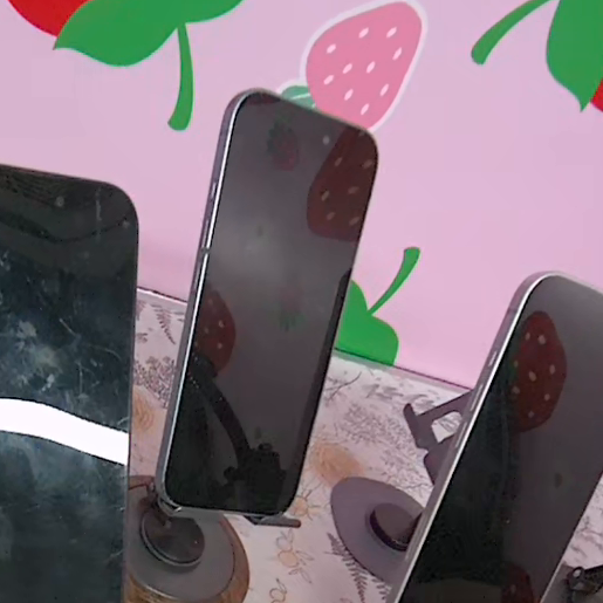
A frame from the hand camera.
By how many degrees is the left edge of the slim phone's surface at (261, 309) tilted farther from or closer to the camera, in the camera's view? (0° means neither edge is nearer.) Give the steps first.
Normal (right, down, forward): (0.57, 0.08, -0.82)
Result: Closer to the camera by 32 deg
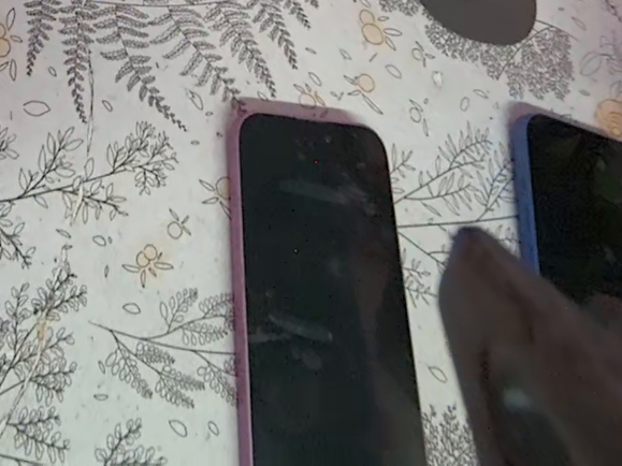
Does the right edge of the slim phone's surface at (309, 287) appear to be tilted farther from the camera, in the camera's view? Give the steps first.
Normal (right, down, forward): (0.52, -0.08, -0.85)
Result: Yes
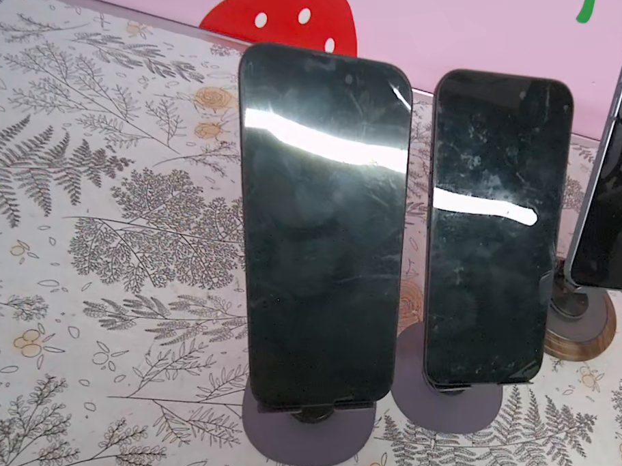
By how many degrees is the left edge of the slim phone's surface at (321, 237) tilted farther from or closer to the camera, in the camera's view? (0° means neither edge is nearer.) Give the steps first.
Normal (right, down, forward): (0.05, 0.12, -0.99)
Result: Closer to the camera by 4 deg
